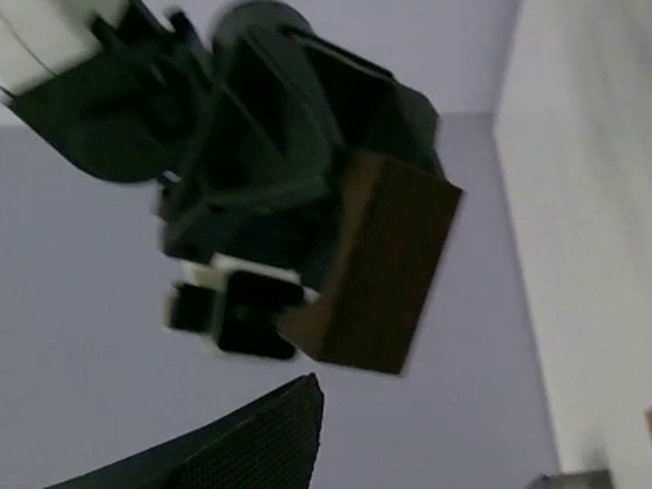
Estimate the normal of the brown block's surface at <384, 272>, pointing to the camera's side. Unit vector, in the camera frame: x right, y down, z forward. (0.31, 0.12, -0.94)
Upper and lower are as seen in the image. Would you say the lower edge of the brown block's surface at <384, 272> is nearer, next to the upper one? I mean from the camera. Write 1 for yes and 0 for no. 0
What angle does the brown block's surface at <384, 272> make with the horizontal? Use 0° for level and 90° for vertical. 71°.
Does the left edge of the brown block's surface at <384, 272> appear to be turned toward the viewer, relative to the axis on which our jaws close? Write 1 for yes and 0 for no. 1
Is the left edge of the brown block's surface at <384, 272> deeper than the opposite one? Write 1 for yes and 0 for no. 0
